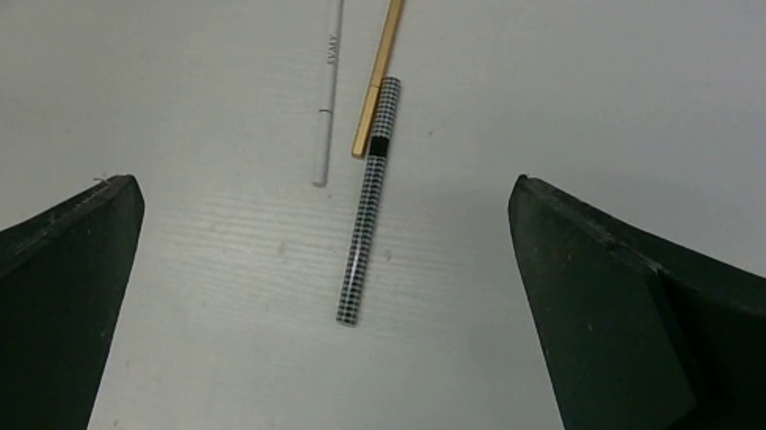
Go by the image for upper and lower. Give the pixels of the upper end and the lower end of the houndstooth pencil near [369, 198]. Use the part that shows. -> [391, 78] and [346, 325]
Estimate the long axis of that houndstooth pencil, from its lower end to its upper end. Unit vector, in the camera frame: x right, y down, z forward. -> [0.17, -0.96, 0.21]
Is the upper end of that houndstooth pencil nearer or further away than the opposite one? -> further away
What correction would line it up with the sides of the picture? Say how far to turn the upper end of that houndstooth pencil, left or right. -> turn it left by 10°
